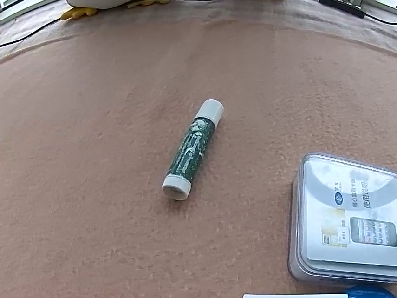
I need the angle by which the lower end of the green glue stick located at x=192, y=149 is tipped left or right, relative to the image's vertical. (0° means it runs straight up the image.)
left by 25 deg

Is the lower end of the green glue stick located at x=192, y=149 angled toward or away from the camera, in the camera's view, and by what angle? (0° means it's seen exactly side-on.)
toward the camera by 37 deg

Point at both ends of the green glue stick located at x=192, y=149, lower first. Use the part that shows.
x=171, y=199 and x=217, y=100

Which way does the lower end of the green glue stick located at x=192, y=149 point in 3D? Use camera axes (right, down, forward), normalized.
[-0.32, 0.74, -0.59]

